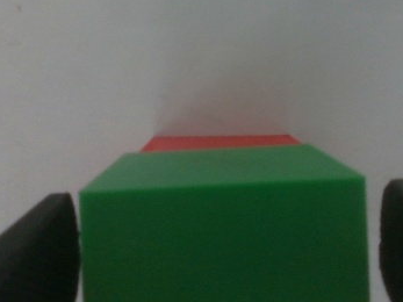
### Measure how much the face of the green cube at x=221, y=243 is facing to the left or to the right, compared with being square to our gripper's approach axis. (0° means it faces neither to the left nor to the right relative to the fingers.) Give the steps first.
Normal (right, down, forward): x=0.00, y=0.06, z=-1.00
Fingers: x=0.03, y=-0.46, z=0.89
Result: to the right by 3°

